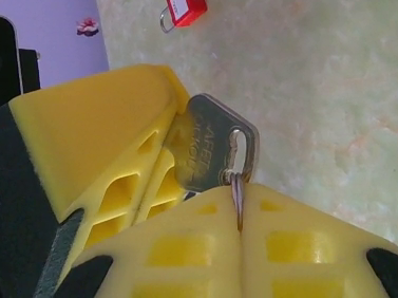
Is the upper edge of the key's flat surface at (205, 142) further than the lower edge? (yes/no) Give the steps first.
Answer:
Normal (right, down, forward): [-0.55, 0.22, -0.81]
Result: No
